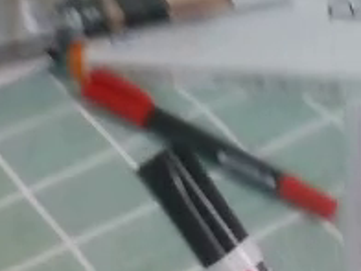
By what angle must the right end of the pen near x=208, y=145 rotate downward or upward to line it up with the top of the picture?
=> Turn it 29° upward.
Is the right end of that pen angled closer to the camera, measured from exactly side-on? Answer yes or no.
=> Yes.
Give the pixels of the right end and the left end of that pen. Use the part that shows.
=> x=334, y=214 and x=85, y=79
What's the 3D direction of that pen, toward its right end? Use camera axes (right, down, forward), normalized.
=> (0.79, 0.42, -0.45)
